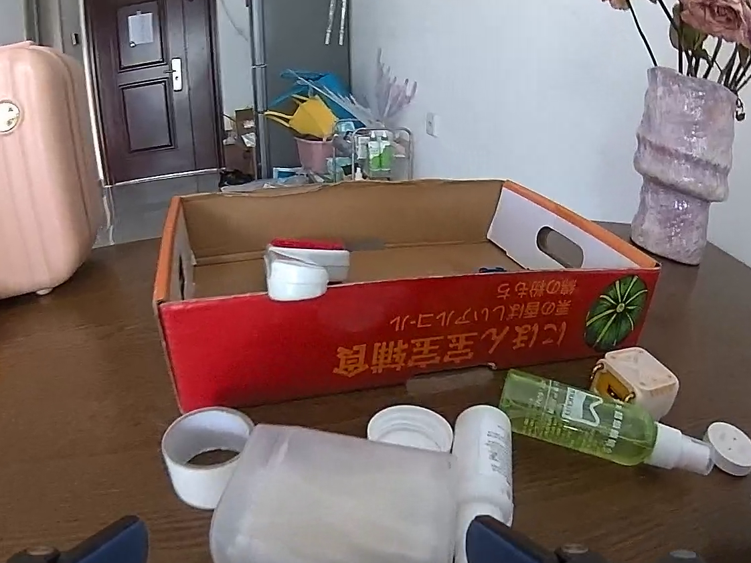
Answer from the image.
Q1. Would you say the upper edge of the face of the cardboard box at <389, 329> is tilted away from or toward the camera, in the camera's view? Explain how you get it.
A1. Normal (right, down, forward): [0.31, 0.46, -0.83]
Result: Toward the camera.

